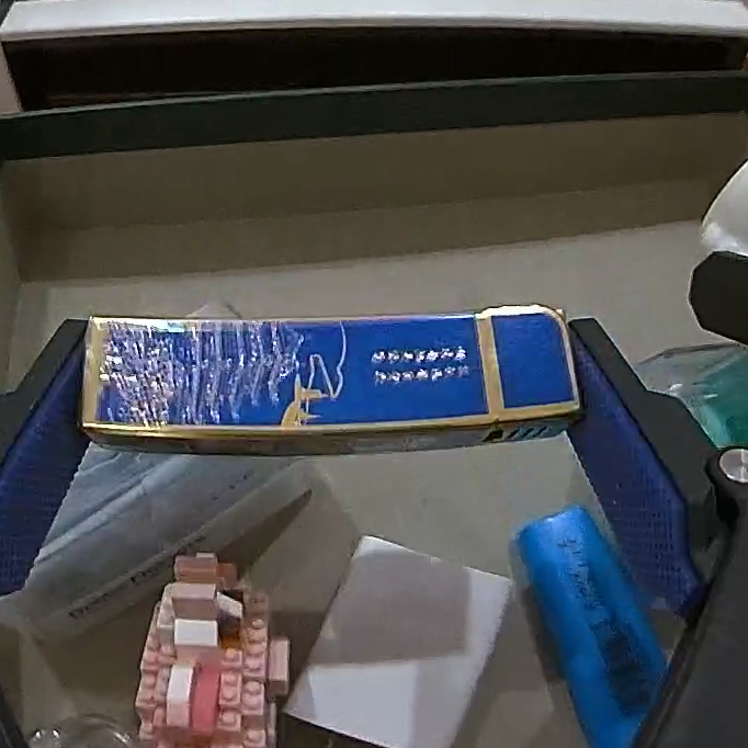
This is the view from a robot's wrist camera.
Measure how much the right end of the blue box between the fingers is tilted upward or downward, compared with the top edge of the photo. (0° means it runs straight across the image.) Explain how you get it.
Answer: Ends: right (576, 371); left (83, 383)
Result: 2 degrees upward
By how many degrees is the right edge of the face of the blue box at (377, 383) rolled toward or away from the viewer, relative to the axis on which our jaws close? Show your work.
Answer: Normal (right, down, forward): [0.04, -0.35, -0.94]
Line between the fingertips: [1.00, -0.01, 0.09]
Result: 2 degrees toward the viewer
